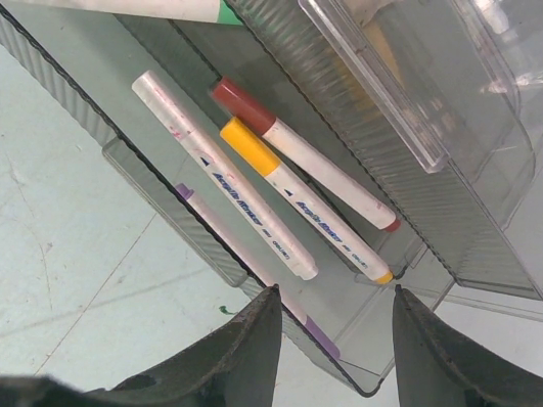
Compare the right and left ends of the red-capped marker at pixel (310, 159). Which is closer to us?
Left
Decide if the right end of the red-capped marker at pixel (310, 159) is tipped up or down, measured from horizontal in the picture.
Down
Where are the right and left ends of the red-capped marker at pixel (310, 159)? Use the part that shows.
(396, 229) and (216, 84)
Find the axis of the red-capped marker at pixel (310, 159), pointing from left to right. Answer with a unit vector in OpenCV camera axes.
(0.78, 0.56, 0.27)
